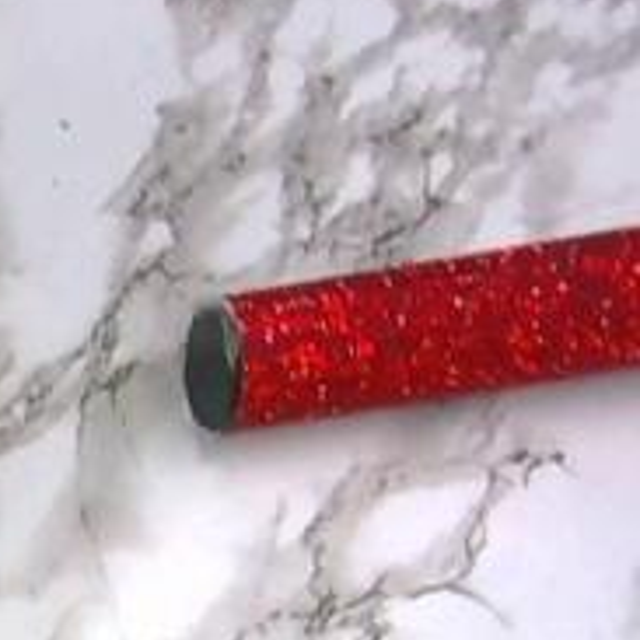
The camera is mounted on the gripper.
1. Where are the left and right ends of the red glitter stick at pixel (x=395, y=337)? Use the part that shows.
(x=188, y=366) and (x=639, y=301)
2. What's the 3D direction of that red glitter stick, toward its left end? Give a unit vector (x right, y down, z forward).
[-0.87, 0.07, -0.49]
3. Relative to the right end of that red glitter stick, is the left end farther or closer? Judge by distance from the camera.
Closer
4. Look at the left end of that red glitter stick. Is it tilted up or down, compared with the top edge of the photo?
Down
